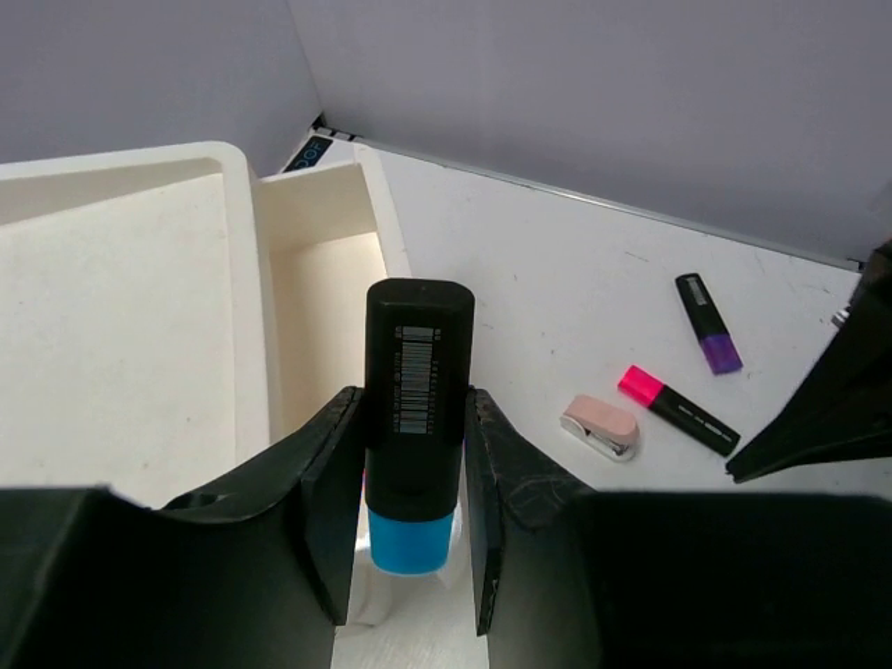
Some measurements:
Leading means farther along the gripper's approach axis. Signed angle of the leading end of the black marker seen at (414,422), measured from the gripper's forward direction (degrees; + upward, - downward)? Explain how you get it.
Ends: upper (427,280); lower (401,575)
Axis, lower to upper (right, down, forward): [0.10, -0.94, -0.32]
Fingers: [0.00, -0.77, 0.64]
Result: 59
